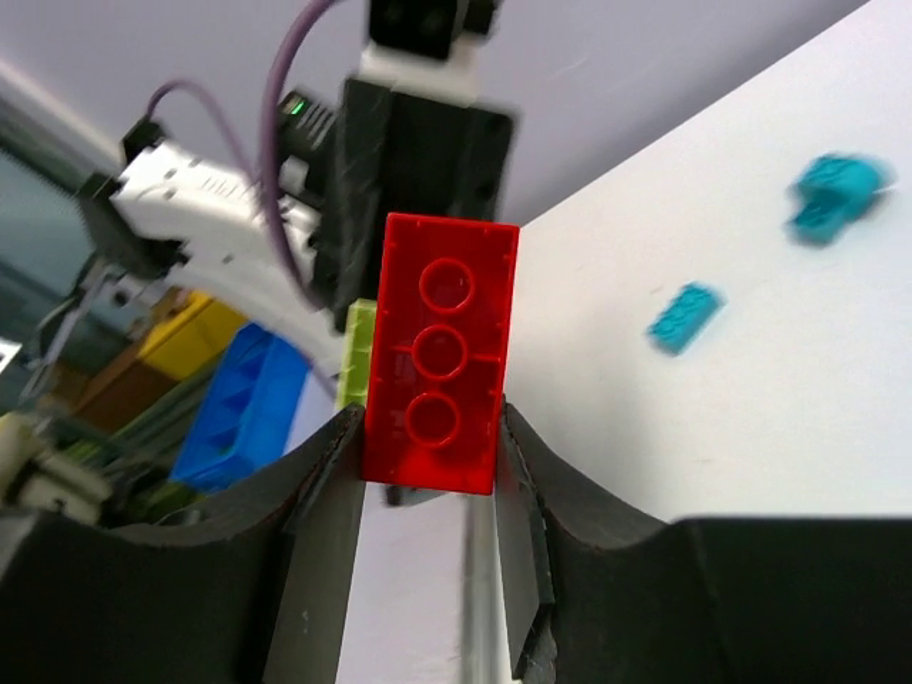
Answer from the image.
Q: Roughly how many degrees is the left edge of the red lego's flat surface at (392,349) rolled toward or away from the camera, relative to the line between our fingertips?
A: away from the camera by 1°
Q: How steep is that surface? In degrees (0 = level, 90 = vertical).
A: 56°
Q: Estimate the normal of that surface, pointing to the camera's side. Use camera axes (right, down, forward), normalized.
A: (-0.02, -0.01, -1.00)
